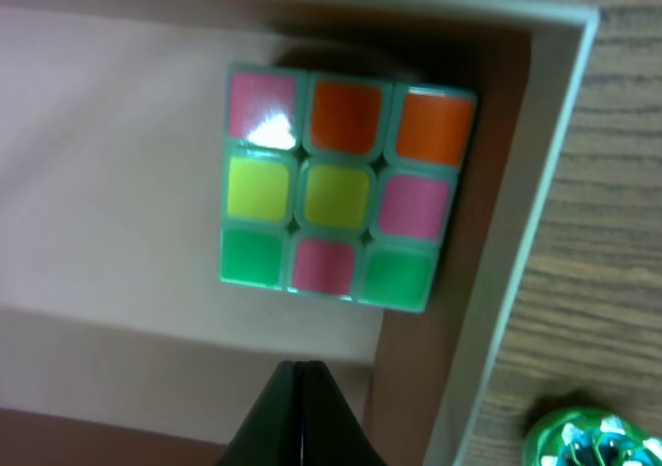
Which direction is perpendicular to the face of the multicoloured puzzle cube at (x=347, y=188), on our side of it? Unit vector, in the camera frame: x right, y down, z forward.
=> (-0.02, 0.33, -0.94)
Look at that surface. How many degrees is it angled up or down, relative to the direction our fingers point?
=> 5 degrees up
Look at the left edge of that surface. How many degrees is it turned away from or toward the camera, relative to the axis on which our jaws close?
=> 5 degrees away
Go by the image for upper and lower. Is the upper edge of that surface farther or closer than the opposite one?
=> Closer
